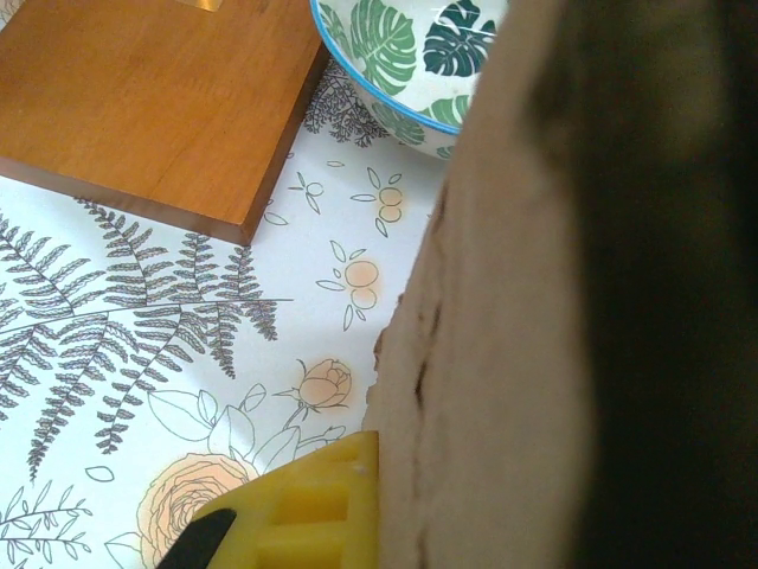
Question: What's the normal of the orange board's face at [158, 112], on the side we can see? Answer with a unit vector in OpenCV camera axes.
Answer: [0.09, -0.34, -0.94]

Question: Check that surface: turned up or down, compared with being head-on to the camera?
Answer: up

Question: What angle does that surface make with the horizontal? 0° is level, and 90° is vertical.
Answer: 0 degrees

